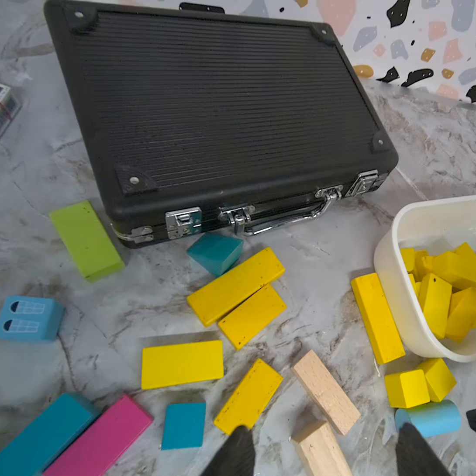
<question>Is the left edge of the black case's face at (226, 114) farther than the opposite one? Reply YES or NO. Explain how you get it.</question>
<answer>Normal (right, down, forward): x=0.10, y=-0.43, z=-0.90
Result: NO</answer>
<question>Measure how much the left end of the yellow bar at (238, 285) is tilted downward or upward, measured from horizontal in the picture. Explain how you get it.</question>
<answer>Ends: left (196, 315); right (277, 257)
Result: Down by 36 deg</answer>
